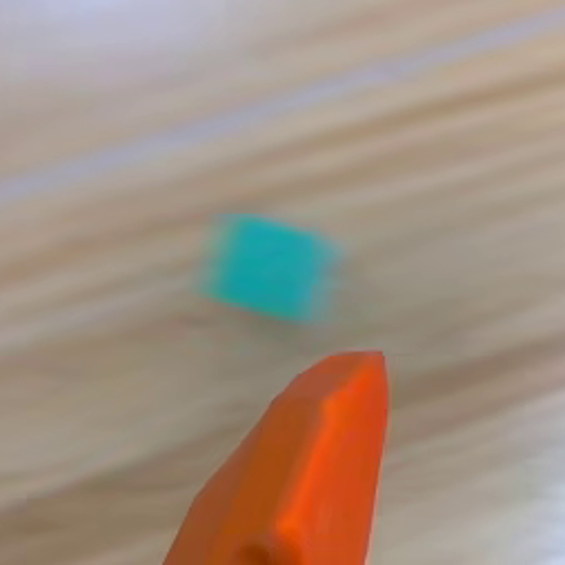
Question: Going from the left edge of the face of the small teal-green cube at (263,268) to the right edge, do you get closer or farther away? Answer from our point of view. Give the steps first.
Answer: Normal (right, down, forward): (-0.23, -0.10, -0.97)
Result: closer

